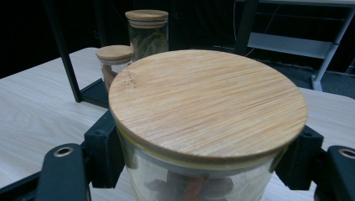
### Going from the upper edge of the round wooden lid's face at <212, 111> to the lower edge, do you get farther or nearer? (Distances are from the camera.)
nearer

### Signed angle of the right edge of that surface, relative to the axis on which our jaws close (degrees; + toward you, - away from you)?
-1

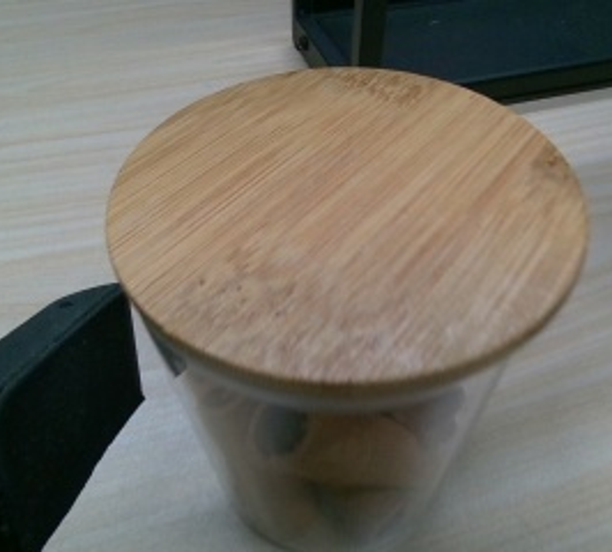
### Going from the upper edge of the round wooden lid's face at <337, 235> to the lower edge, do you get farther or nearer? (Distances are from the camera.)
nearer

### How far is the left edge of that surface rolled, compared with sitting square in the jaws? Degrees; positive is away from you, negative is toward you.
0

